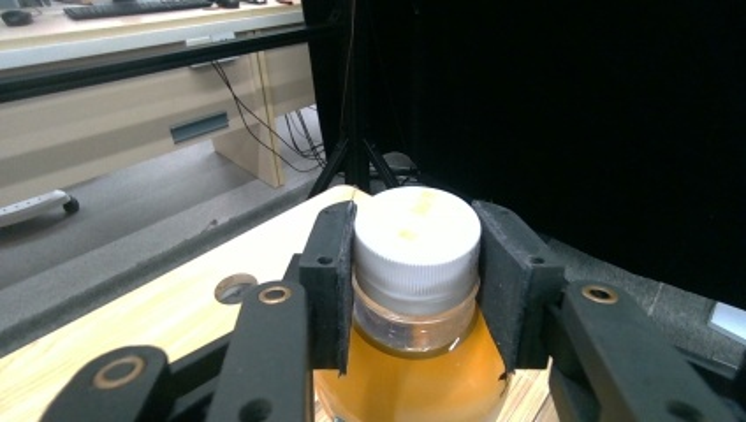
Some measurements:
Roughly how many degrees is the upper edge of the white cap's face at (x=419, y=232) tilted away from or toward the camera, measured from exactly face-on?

away by 52 degrees

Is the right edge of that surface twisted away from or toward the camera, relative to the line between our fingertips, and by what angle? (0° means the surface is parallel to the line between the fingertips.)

0 degrees

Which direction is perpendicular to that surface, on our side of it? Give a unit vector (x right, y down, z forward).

[-0.01, -0.82, -0.58]

